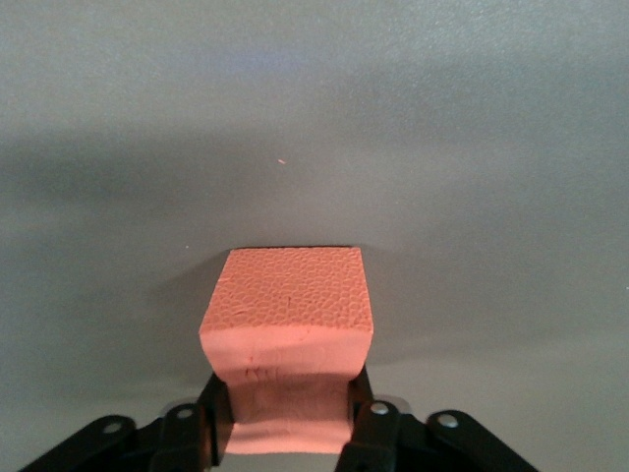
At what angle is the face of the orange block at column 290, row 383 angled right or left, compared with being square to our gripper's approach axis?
0°

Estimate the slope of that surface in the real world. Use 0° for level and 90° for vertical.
4°

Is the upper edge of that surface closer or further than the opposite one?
closer

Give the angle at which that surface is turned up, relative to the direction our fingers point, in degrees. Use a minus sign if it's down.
-19

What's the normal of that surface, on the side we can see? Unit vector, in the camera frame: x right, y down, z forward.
(0.01, 0.42, -0.91)

